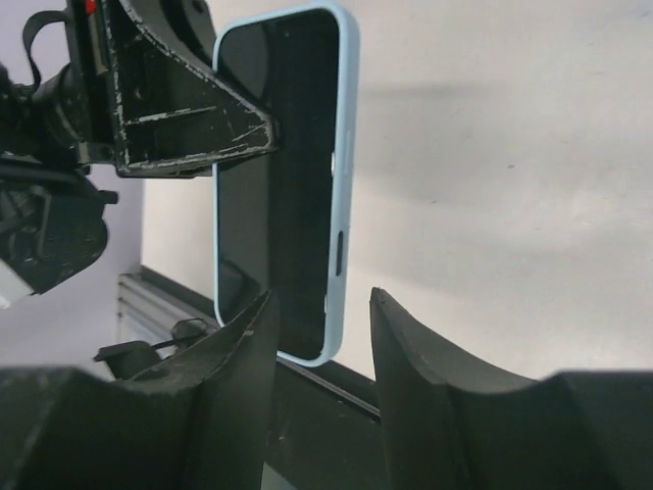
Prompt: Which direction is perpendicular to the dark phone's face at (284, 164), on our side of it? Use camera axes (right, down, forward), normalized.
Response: x=-0.56, y=0.11, z=-0.82

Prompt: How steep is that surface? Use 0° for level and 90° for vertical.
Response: 6 degrees

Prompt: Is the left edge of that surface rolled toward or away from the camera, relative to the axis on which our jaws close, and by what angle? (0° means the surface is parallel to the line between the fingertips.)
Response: away from the camera by 34 degrees

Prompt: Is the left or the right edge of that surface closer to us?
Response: the right edge

